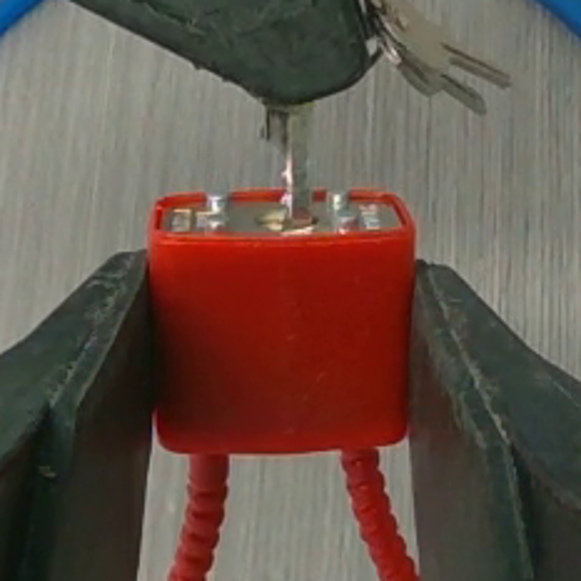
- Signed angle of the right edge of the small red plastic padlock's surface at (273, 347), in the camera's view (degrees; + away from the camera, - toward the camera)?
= 0
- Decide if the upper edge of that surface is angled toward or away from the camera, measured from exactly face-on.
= Toward
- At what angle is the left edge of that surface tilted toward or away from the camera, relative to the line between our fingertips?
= Toward by 1 degree
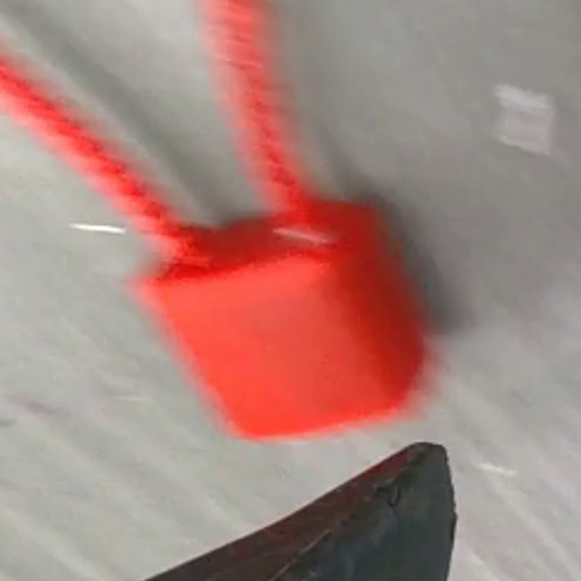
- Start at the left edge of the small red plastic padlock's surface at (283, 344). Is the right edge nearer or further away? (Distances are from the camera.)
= Nearer
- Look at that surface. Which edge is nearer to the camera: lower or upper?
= Upper
